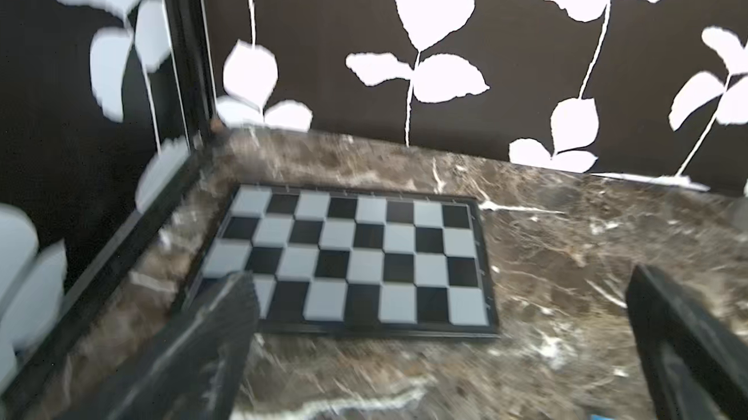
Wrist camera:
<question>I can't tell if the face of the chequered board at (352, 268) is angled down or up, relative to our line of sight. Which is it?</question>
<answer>up</answer>
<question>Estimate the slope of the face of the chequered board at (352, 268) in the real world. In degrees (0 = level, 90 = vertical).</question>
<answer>0°</answer>
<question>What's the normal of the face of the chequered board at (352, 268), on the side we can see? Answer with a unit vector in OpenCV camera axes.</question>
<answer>[0.08, -0.65, -0.75]</answer>
